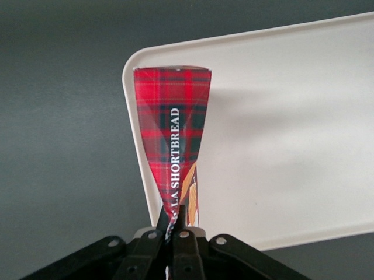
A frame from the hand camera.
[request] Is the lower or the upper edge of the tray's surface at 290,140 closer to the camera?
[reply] upper
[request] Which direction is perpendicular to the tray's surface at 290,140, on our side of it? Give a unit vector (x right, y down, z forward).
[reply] (0.02, 0.14, -0.99)
